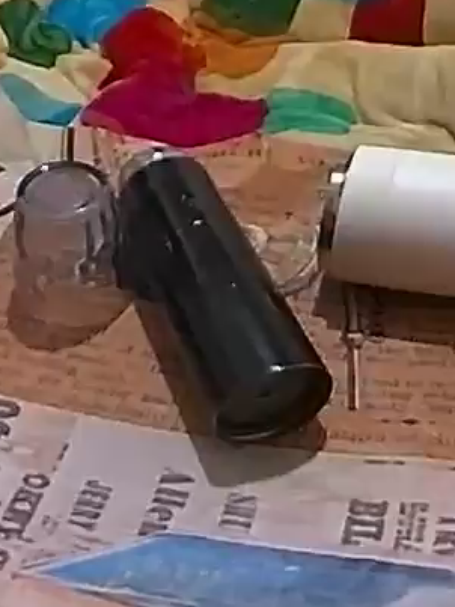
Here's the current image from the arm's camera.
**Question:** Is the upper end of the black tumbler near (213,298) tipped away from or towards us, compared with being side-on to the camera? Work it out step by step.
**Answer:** Ends: upper (143,158); lower (284,435)
Axis, lower to upper (right, down, forward): [-0.35, -0.69, 0.64]
Result: Away from us

